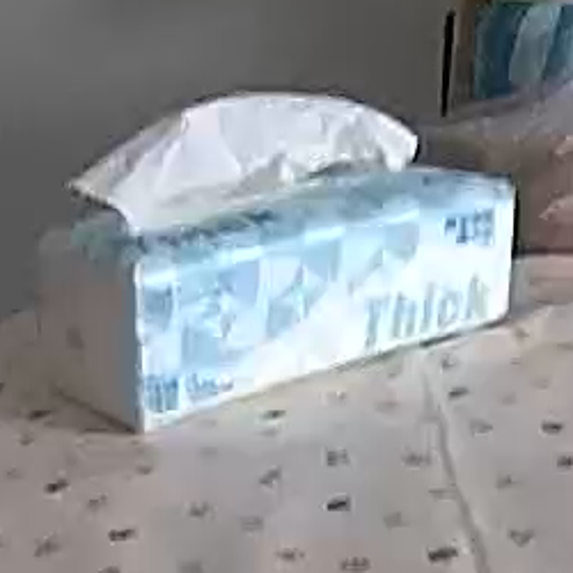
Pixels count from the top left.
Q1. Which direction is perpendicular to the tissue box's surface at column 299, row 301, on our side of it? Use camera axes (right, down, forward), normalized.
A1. [0.49, 0.17, -0.86]

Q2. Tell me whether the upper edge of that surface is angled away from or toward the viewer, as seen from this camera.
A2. Toward.

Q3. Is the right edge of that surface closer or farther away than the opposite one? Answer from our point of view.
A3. Farther away.

